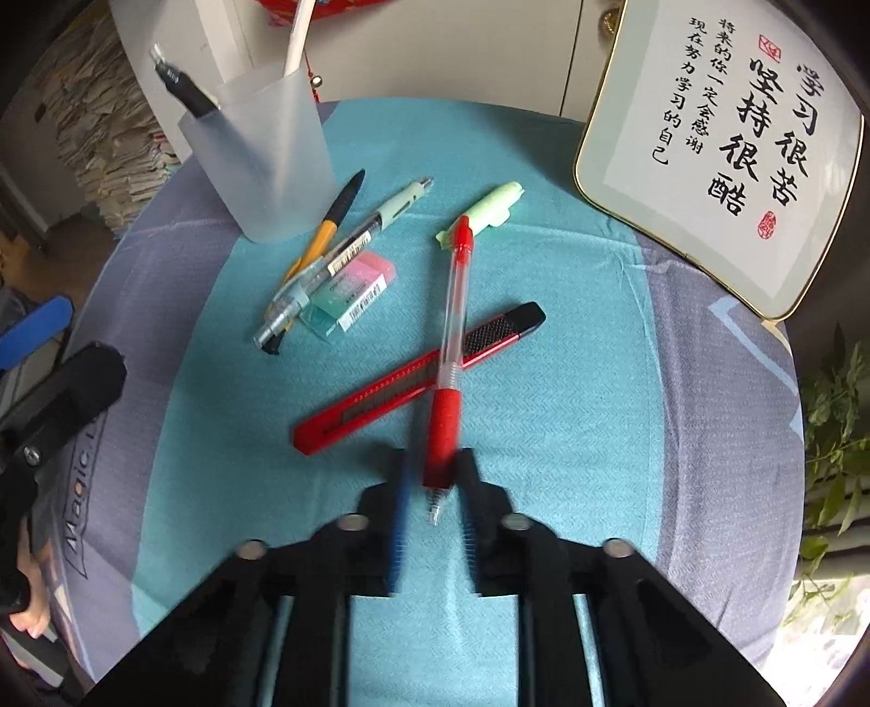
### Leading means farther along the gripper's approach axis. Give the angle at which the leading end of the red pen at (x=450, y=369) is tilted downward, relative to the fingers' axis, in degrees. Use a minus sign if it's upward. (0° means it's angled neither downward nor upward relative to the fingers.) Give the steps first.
Ends: upper (x=465, y=215); lower (x=432, y=523)
Axis, lower to upper (right, down, forward): [0.12, -0.90, 0.41]
Fingers: [-0.01, -0.20, 0.98]
Result: -54

